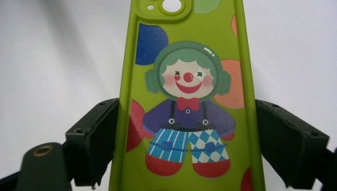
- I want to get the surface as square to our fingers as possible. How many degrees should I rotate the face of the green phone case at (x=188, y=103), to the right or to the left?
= Turn it to the right by 2°
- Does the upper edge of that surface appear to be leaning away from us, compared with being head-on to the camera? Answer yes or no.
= Yes
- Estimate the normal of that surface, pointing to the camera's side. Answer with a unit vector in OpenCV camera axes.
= [-0.02, -0.28, -0.96]
